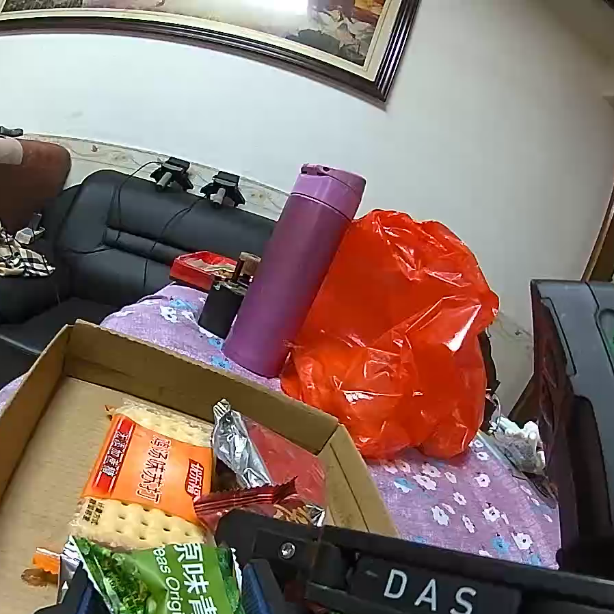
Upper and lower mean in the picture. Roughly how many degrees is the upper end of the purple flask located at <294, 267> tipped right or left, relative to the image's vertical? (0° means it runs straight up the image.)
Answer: Right by 24°.
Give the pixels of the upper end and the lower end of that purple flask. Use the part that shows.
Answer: <338, 165> and <248, 369>
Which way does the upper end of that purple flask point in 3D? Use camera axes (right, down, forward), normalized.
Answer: x=0.43, y=-0.90, z=0.00
